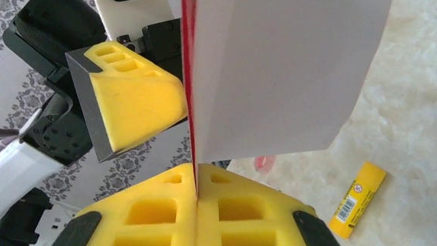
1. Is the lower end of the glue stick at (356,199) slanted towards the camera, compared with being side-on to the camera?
no
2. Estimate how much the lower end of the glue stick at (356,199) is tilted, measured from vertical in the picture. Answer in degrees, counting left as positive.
30
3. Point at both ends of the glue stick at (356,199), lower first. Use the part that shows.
(336,234) and (376,166)
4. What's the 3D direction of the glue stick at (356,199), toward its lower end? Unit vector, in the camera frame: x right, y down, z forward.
[-0.48, 0.86, 0.18]
